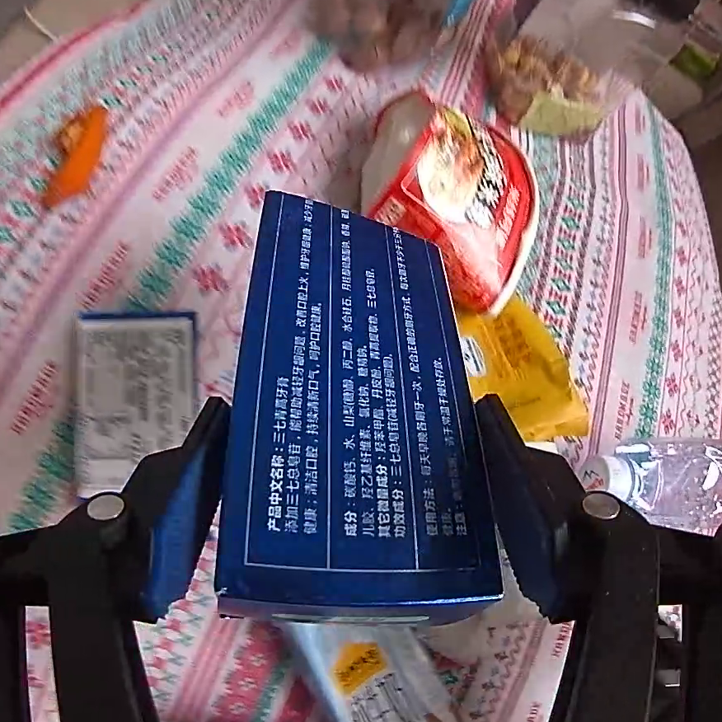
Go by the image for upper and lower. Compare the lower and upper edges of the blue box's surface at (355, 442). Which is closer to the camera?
Lower

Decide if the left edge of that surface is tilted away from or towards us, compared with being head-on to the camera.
Towards

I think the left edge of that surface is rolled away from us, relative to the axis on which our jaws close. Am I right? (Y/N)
N

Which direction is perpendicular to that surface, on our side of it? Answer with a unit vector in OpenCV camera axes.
(0.23, -0.60, -0.76)

